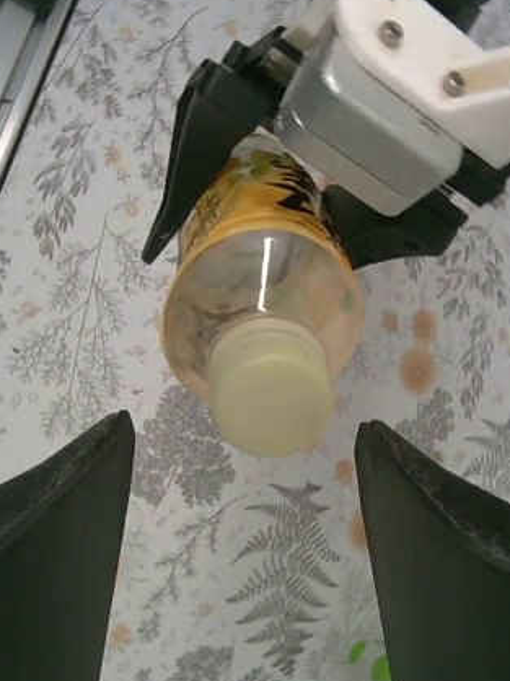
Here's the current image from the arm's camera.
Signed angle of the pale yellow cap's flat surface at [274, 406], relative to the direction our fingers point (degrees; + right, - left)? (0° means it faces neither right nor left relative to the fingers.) 7
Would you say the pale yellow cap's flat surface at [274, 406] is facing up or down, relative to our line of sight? down
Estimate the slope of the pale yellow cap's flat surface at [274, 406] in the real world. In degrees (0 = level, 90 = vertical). 33°
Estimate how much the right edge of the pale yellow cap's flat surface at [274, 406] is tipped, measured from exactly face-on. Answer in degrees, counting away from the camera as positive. 9
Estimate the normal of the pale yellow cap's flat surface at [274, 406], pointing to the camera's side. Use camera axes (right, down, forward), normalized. (0.11, 0.42, -0.90)
